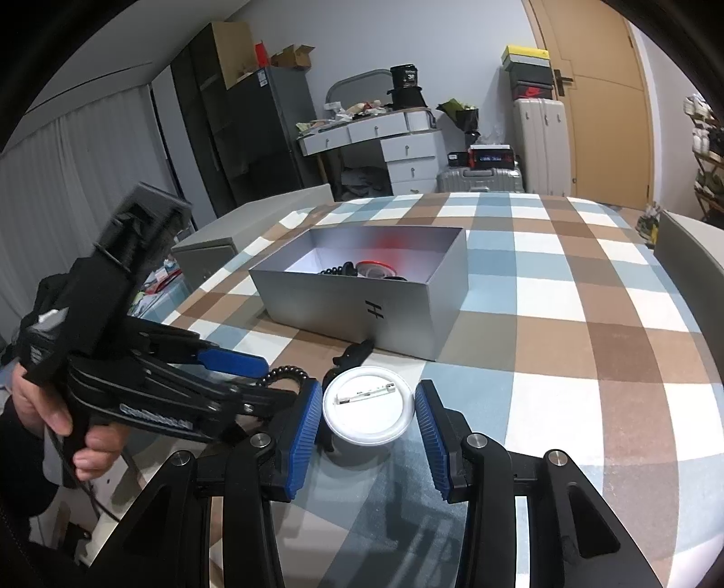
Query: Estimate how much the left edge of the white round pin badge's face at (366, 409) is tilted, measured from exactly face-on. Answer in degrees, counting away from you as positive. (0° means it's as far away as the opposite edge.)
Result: -1
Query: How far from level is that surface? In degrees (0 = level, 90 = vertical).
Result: 16°
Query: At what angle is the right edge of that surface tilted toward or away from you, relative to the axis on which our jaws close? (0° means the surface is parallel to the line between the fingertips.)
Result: away from me by 1°
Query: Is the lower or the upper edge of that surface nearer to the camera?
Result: the lower edge
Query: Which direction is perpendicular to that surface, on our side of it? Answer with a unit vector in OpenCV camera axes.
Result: (0.00, -0.76, -0.65)
